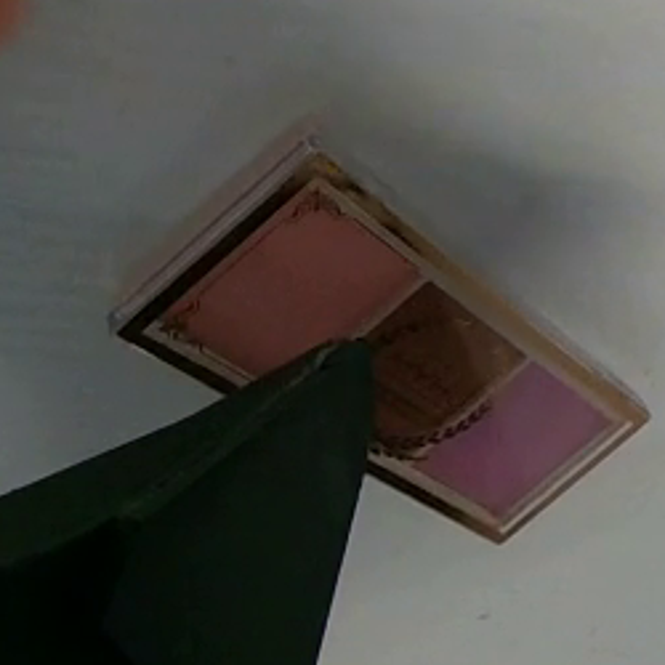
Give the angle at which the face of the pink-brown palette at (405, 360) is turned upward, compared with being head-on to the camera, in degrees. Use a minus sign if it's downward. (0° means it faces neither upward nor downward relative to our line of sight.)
-41
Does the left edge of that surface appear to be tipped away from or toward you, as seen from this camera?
toward
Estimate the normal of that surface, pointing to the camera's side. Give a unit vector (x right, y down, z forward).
[0.20, 0.61, -0.76]
